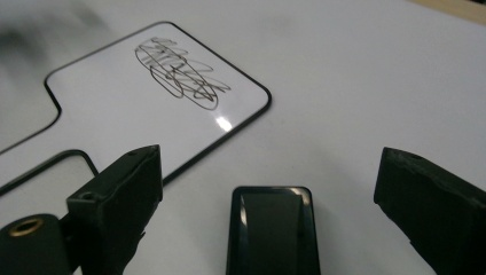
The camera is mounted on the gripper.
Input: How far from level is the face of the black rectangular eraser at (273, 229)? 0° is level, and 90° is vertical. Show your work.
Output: Normal (right, down, forward): (-0.08, -0.59, -0.80)
Up: (-0.07, -0.58, -0.81)
Result: 1 degree
